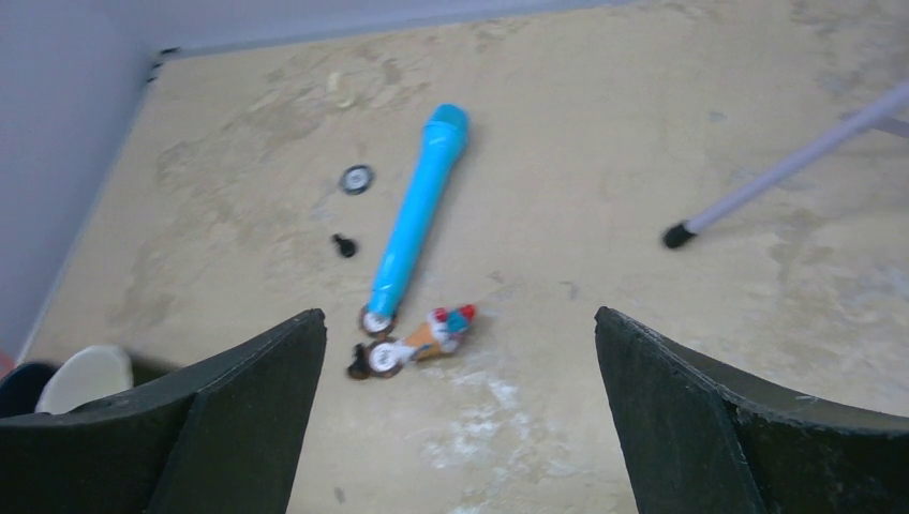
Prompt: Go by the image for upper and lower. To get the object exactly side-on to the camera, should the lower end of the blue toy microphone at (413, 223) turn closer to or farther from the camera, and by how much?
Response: turn it 20 deg farther from the camera

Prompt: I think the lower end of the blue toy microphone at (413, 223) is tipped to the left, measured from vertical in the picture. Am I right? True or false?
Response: true

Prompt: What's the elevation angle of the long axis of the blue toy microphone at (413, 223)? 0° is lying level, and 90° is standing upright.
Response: 3 deg

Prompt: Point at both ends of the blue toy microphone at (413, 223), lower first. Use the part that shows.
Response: (371, 337) and (455, 106)

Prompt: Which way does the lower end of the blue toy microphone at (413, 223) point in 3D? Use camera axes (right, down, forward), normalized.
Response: x=-0.30, y=0.91, z=-0.27

